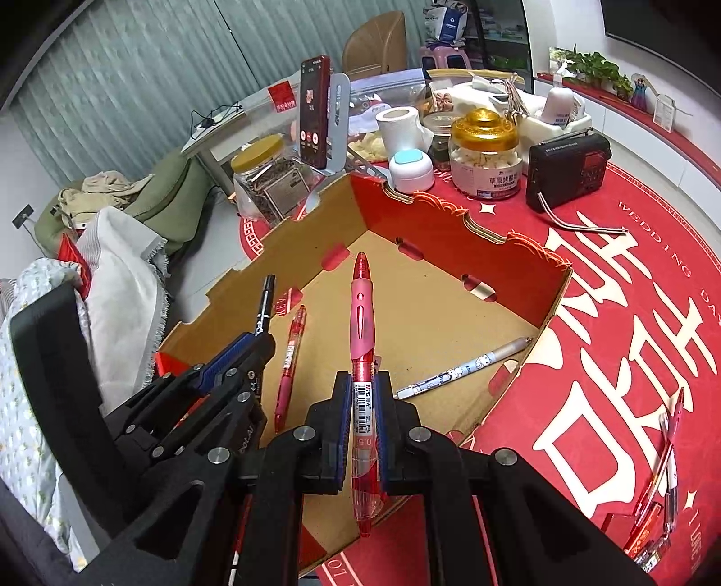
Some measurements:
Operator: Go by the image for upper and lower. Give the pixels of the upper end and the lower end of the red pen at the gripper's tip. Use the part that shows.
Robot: (360, 252) and (367, 536)
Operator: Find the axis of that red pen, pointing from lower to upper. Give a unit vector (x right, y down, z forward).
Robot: x=-0.02, y=-0.91, z=0.42
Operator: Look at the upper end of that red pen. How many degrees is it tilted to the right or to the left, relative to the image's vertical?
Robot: 1 degree to the left
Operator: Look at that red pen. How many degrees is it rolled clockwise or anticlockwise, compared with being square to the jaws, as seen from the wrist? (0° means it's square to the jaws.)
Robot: 2 degrees anticlockwise
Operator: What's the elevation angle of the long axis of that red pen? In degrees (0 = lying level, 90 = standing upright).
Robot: 11 degrees
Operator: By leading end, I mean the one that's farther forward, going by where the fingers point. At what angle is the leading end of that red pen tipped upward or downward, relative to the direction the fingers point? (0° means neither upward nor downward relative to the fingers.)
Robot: 54 degrees upward
